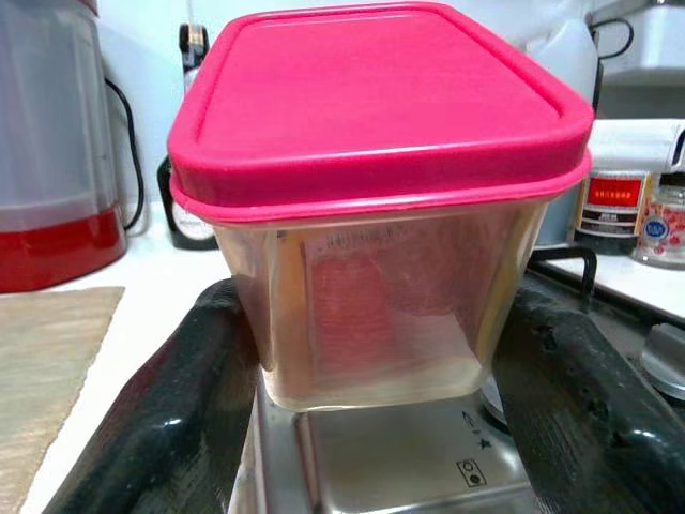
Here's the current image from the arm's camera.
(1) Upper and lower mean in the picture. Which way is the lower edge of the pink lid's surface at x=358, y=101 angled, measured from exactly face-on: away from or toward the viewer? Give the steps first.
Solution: Normal (right, down, forward): x=-0.05, y=-0.77, z=-0.63
Result: Toward the viewer
